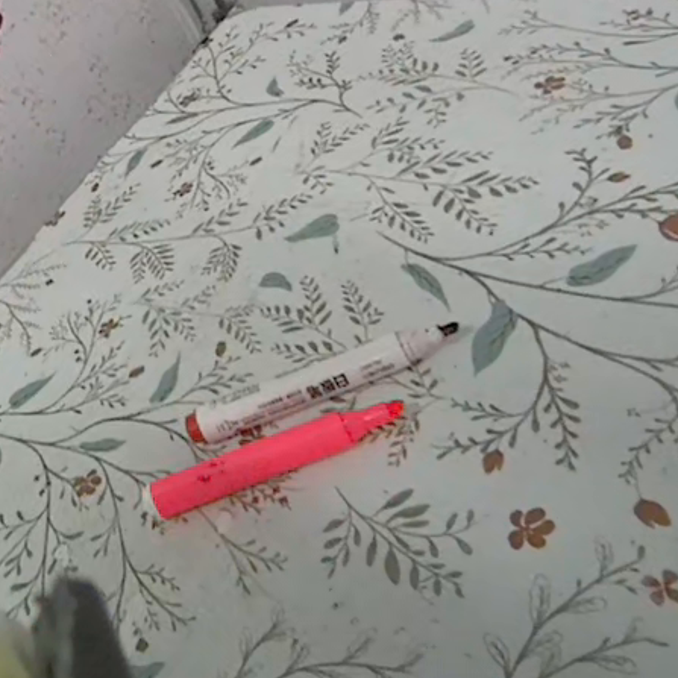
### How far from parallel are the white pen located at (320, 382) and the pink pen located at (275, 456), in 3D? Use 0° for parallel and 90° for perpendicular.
2 deg

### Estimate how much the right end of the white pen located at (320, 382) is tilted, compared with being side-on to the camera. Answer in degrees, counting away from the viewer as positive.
-8

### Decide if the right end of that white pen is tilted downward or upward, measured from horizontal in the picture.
Up

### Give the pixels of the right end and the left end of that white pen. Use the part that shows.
(459, 327) and (188, 435)

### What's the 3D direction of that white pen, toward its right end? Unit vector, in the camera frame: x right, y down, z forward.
[0.91, -0.40, -0.11]

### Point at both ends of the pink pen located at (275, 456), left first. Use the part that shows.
(151, 503) and (405, 407)

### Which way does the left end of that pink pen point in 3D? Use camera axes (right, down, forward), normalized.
[-0.91, 0.40, 0.07]

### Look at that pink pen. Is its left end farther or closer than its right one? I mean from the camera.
Farther

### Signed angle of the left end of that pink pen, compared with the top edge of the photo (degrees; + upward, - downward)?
-21

